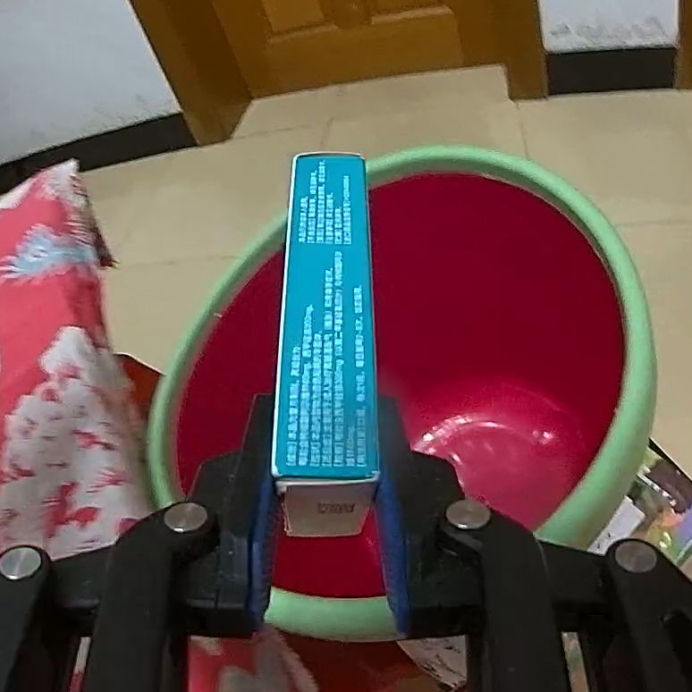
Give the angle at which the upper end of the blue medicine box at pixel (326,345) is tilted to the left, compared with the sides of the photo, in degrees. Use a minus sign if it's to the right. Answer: 0
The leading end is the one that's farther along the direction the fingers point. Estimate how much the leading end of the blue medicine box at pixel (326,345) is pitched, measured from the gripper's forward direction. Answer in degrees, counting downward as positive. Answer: -37
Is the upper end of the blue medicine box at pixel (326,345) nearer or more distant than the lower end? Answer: More distant.
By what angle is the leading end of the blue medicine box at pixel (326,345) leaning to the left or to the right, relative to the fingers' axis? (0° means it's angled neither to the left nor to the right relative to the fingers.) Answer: 0°.
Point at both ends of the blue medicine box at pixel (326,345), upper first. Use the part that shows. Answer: (325,153) and (327,535)
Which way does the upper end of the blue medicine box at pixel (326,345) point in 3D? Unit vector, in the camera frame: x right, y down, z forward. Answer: [-0.02, -0.86, 0.51]
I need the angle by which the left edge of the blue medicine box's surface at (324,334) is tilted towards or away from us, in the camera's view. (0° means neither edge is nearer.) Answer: 1° towards us.
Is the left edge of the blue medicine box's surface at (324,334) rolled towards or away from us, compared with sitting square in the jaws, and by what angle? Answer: 1° towards us.
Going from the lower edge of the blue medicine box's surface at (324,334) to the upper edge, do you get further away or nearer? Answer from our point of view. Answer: Further away.
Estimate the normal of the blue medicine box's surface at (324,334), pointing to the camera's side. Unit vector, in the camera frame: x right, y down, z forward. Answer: [0.05, -0.51, -0.86]
